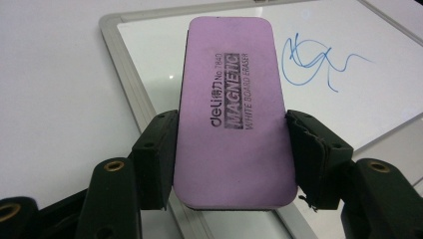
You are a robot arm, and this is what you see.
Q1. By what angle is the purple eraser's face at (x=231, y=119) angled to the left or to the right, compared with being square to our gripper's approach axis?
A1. 1 deg right

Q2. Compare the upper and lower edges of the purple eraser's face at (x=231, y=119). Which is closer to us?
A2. Lower

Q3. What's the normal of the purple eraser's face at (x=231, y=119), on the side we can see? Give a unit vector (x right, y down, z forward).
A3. x=0.02, y=-0.40, z=-0.92

